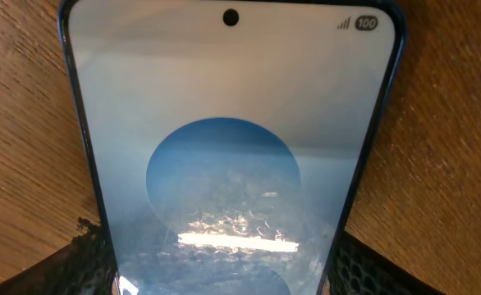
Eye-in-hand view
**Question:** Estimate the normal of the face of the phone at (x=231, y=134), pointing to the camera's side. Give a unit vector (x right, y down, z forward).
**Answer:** x=0.01, y=0.46, z=-0.89

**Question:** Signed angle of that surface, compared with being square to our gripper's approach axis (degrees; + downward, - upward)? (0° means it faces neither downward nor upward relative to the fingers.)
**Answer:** 1

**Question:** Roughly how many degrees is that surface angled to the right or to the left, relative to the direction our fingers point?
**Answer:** left by 2°

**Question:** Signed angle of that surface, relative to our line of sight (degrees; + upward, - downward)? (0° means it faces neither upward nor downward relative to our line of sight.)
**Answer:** -25

